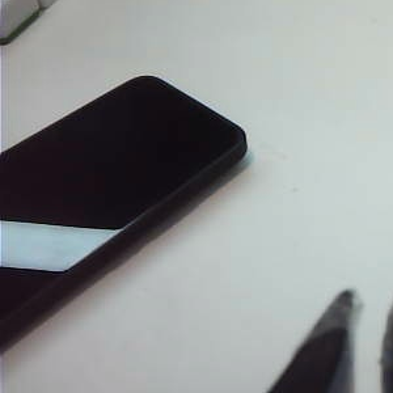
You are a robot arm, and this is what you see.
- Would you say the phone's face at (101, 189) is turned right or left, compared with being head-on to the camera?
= left
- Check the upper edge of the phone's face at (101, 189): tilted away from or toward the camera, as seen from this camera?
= away
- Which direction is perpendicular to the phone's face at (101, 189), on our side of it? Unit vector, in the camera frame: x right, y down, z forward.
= [-0.16, -0.64, -0.76]
